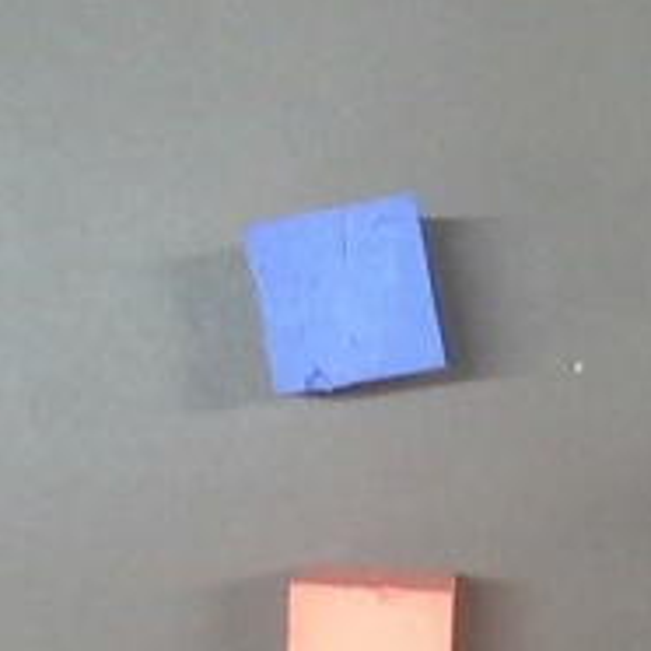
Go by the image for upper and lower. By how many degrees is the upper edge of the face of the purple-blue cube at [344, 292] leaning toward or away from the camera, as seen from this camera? Away by 6°.
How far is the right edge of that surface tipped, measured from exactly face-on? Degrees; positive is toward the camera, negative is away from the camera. 4
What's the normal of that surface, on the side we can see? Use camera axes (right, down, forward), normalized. (-0.09, -0.09, -0.99)
